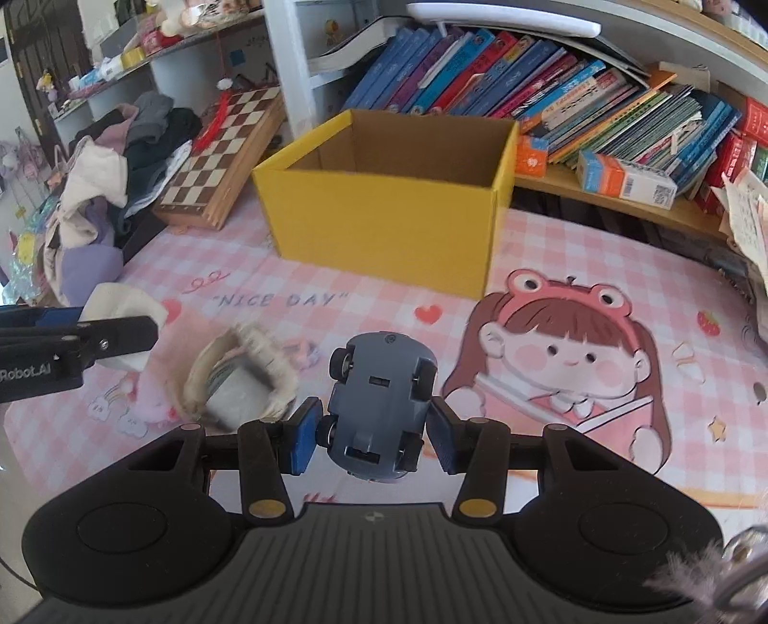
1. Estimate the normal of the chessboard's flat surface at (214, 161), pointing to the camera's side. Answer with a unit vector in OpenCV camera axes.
[-0.24, -0.31, -0.92]
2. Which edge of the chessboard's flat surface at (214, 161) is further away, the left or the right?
Left.
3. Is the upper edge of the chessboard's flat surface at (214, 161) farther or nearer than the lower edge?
Farther.
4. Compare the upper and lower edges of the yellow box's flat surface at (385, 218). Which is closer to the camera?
Upper.
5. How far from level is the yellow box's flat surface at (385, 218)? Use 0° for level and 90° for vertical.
88°.
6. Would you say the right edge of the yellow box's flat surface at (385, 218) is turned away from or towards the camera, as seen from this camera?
Towards.
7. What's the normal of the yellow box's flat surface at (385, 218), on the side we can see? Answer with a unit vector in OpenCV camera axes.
[-0.39, 0.71, -0.59]
